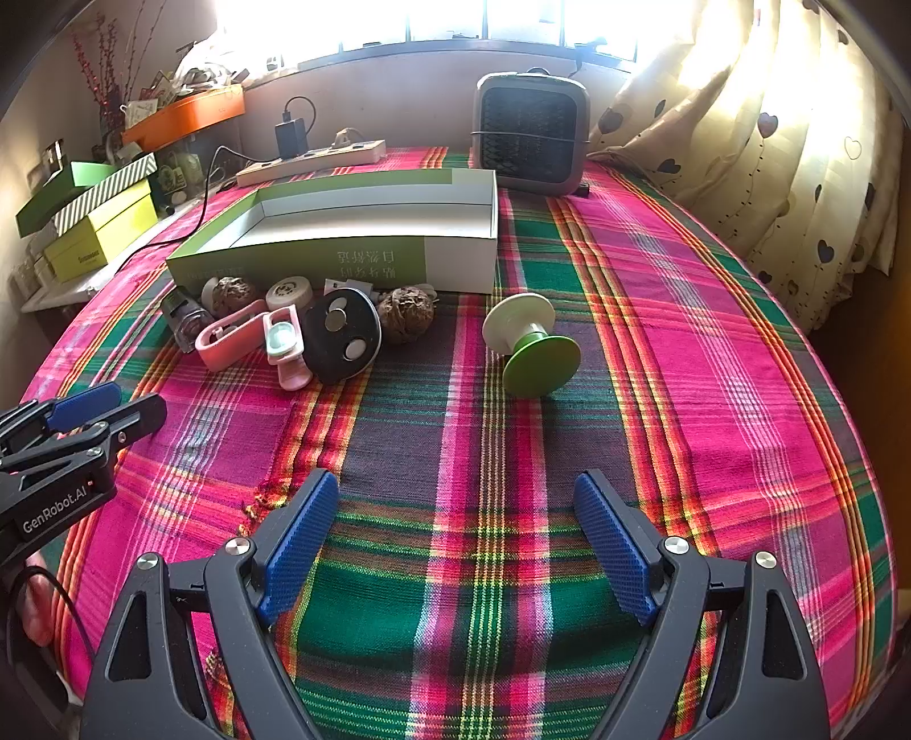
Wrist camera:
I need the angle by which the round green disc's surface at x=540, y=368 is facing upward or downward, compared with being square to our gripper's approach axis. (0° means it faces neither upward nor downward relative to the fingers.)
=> 28 degrees downward
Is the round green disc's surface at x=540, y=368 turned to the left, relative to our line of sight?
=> no
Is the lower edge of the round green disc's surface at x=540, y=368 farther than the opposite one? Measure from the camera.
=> yes
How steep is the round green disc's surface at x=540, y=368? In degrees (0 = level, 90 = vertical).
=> 85 degrees
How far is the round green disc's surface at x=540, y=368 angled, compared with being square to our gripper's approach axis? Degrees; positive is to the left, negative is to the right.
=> -10
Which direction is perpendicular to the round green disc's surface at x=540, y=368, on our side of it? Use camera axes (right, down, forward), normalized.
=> x=0.16, y=0.65, z=-0.74
